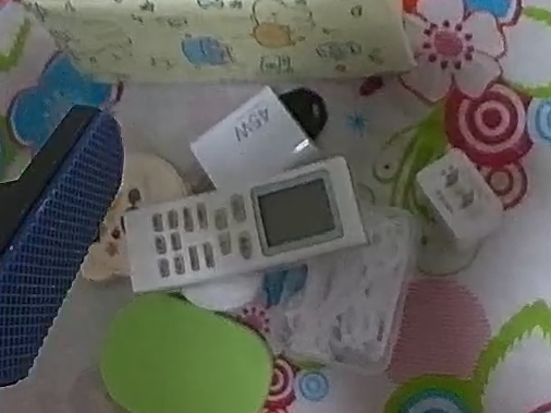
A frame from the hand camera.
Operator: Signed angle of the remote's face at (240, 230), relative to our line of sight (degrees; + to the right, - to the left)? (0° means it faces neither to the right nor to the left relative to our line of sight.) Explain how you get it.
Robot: Normal (right, down, forward): (-0.32, -0.17, -0.93)
Result: -22
